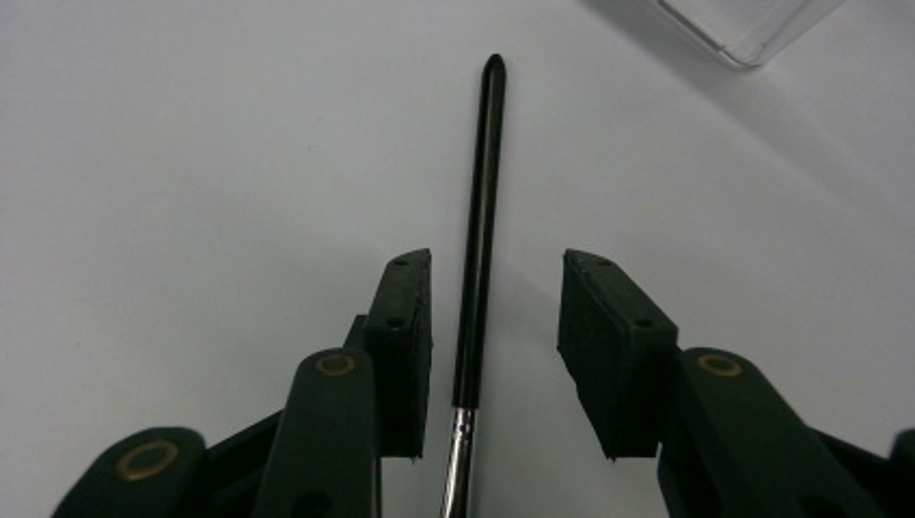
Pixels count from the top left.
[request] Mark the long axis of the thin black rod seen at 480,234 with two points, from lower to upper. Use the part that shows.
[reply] 464,407 and 496,54
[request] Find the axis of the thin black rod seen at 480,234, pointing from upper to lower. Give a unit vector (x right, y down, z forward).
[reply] x=-0.10, y=0.99, z=-0.13
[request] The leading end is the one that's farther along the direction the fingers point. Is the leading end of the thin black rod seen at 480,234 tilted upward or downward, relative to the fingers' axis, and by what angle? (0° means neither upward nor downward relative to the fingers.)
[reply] up by 65 degrees
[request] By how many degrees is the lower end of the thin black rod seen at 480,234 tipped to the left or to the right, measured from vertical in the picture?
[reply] left by 5 degrees
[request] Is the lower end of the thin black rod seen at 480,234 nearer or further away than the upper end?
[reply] nearer
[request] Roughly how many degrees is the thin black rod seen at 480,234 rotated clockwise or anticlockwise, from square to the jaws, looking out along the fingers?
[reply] clockwise by 6 degrees
